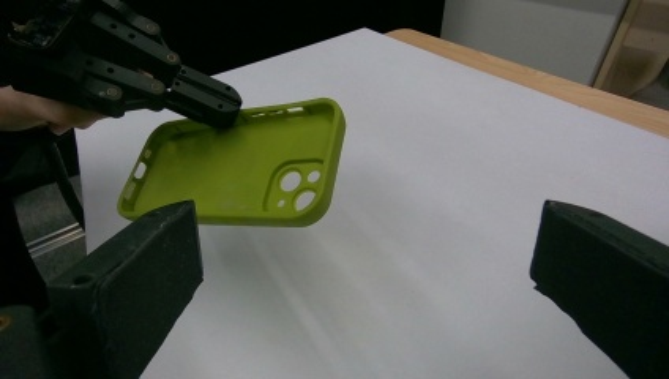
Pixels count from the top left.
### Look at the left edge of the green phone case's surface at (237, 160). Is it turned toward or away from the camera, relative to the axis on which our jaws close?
Away from the camera

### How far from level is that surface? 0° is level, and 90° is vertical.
24°

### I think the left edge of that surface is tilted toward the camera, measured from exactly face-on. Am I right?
No

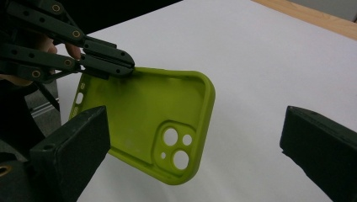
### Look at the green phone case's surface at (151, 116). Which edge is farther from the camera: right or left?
The left edge

